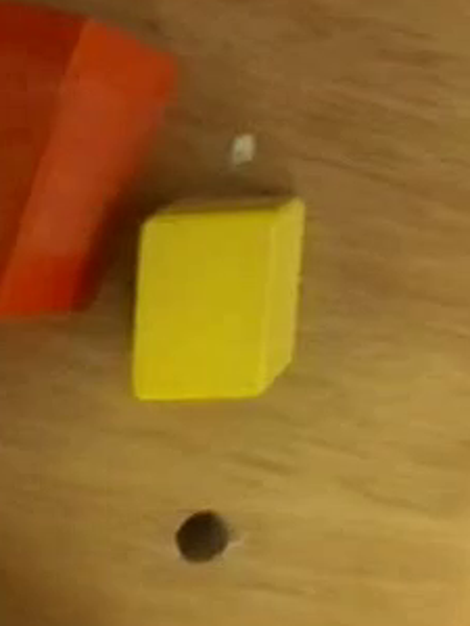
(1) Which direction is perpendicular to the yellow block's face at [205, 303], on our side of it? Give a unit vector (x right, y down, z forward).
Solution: (0.28, 0.18, -0.94)
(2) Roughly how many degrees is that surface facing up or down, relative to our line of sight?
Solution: 10 deg down.
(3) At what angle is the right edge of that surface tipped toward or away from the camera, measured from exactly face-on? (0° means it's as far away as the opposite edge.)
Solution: 16 deg away from the camera.
